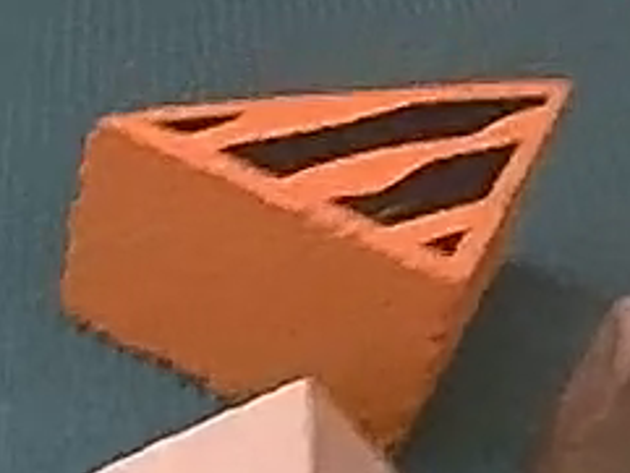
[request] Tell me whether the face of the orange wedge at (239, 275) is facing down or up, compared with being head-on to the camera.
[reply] down
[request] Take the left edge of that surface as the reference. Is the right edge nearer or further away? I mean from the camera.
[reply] nearer
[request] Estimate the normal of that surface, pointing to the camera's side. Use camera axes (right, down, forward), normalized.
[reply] x=-0.40, y=0.52, z=-0.76
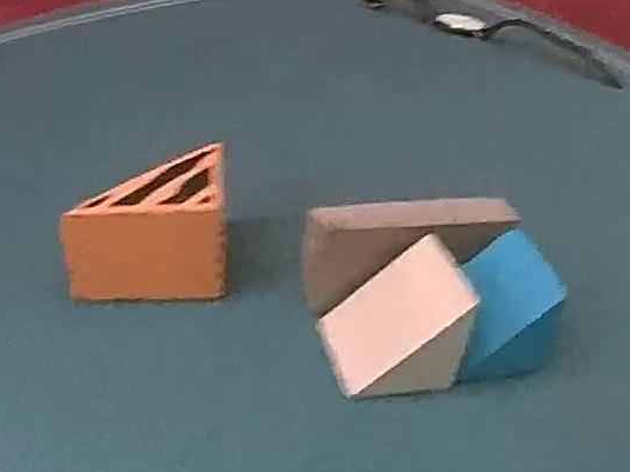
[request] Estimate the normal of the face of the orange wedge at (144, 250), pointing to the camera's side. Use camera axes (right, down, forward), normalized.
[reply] x=0.09, y=0.53, z=-0.85
